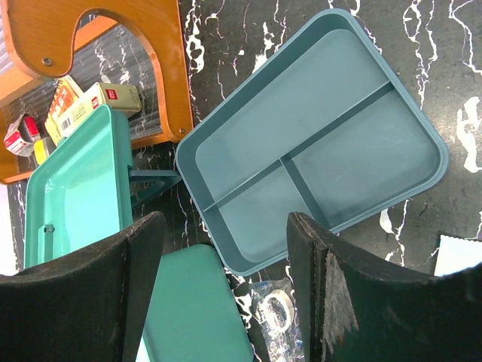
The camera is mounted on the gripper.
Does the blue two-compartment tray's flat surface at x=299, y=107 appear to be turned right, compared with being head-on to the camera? No.
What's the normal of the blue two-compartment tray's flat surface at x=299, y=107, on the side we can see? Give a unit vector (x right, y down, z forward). [-0.54, 0.06, -0.84]
